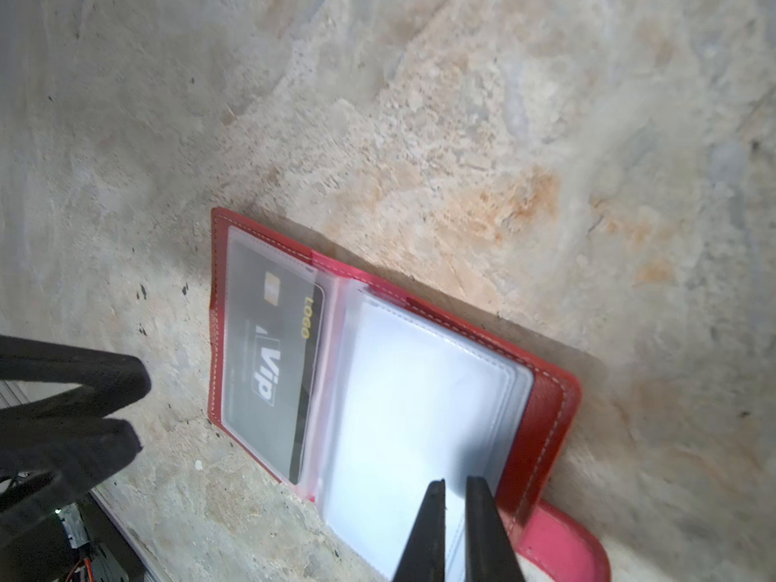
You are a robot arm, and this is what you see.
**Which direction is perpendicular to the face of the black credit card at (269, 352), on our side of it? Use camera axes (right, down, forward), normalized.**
(-0.64, 0.12, -0.76)

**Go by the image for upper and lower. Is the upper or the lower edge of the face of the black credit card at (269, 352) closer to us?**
Upper

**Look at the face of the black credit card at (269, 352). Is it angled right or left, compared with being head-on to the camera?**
Left

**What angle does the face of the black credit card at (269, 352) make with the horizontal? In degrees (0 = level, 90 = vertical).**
2°

